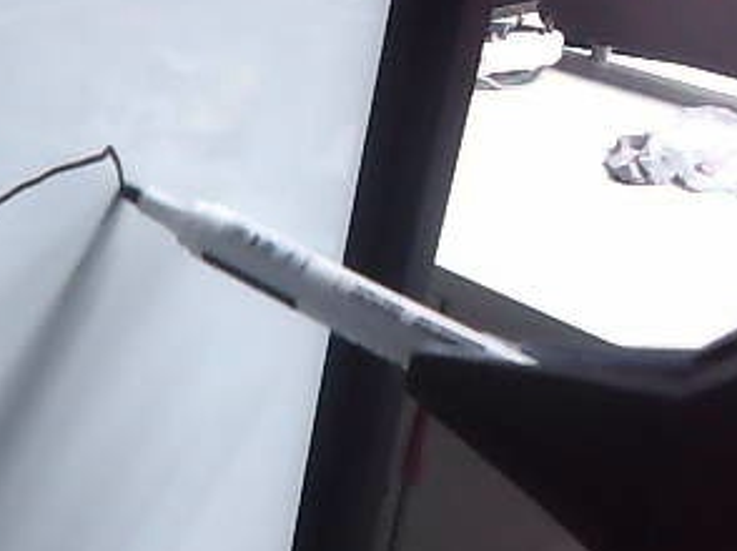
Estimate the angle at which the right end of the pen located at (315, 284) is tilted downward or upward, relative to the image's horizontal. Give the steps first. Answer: Ends: right (522, 381); left (120, 191)
Result: Down by 25°
